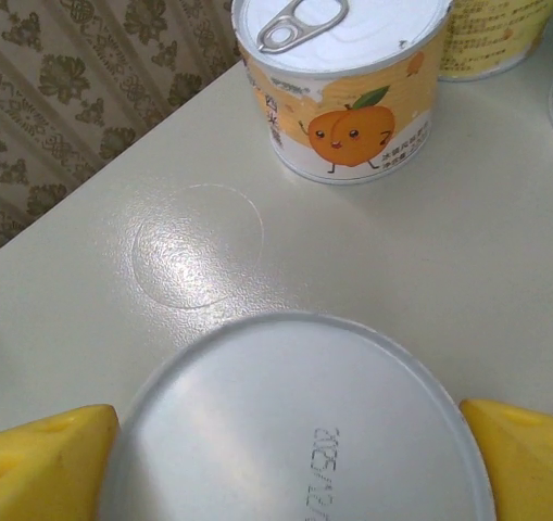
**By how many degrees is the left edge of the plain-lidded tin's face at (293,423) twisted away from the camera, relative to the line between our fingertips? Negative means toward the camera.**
5

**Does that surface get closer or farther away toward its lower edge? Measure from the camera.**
closer

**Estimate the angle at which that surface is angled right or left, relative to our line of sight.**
4° left

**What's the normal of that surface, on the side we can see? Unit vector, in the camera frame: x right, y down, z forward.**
(-0.11, -0.57, -0.82)

